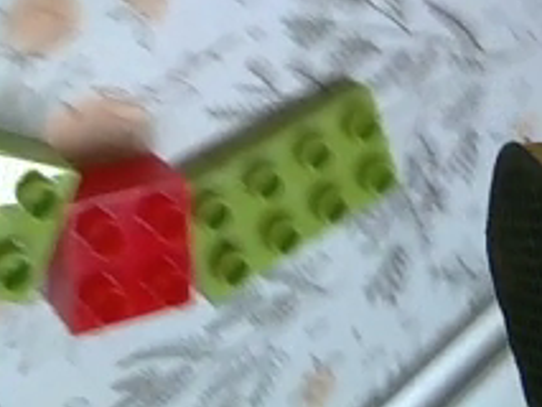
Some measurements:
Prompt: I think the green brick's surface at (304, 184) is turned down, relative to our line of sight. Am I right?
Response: yes

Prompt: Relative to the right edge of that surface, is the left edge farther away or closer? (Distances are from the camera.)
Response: closer

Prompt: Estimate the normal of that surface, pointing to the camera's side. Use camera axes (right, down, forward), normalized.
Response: (0.49, 0.27, -0.83)

